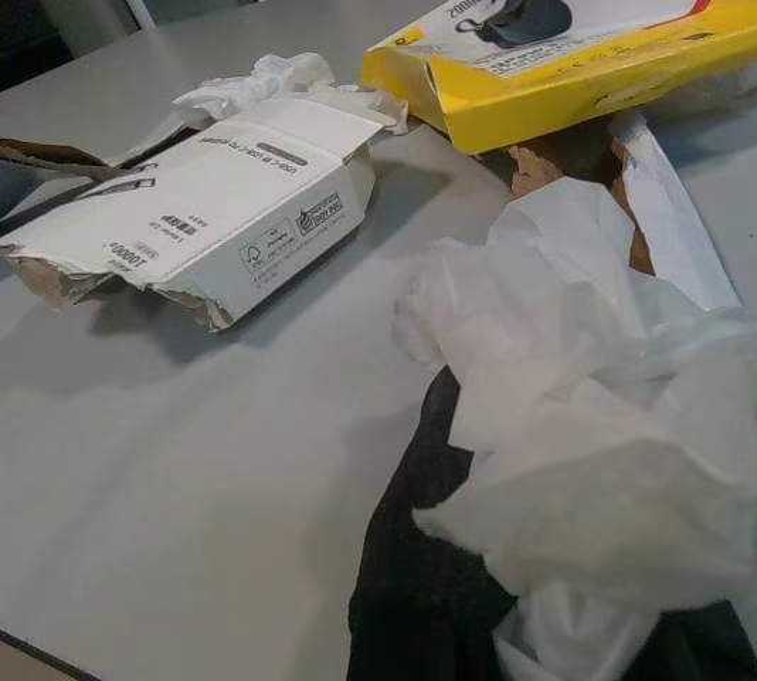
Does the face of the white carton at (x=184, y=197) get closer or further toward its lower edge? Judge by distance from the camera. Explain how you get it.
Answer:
Normal (right, down, forward): (-0.11, -0.68, -0.73)
Result: closer
